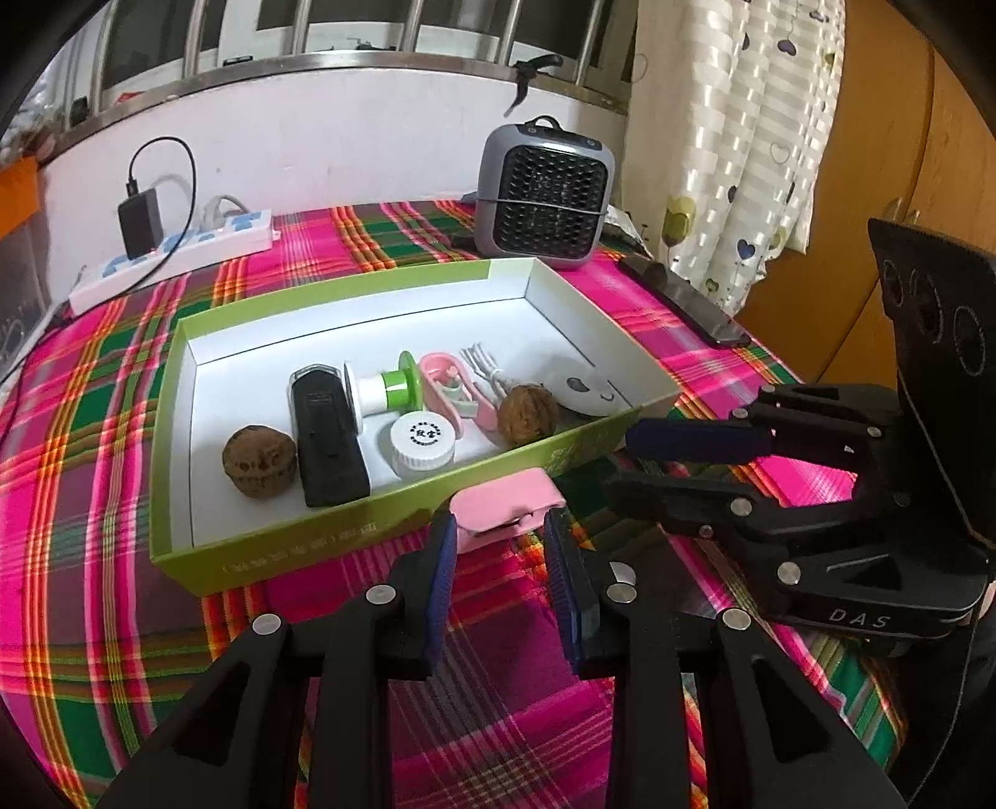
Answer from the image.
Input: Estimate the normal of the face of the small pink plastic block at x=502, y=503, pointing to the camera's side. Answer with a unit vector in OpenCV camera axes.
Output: [0.26, -0.69, -0.67]
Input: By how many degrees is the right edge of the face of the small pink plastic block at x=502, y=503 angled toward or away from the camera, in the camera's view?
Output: 18° away from the camera
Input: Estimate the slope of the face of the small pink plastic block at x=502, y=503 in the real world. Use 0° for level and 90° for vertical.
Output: 5°
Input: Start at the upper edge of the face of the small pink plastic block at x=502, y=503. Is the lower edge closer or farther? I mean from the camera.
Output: Closer
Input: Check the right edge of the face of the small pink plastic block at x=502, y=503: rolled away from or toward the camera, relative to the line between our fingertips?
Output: Away from the camera
